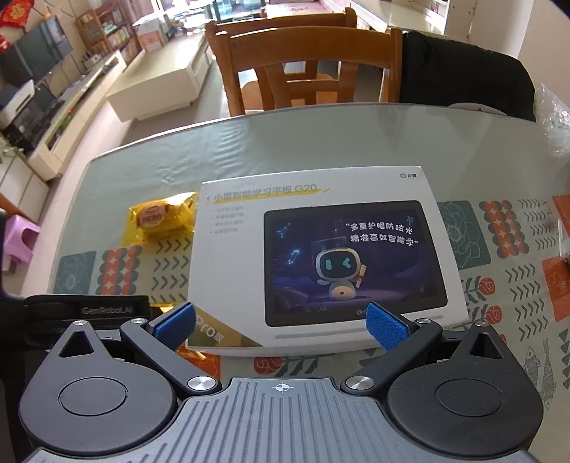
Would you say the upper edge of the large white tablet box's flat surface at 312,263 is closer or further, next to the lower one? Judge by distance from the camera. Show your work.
Normal (right, down, forward): x=-0.09, y=-0.48, z=-0.87
Result: Further
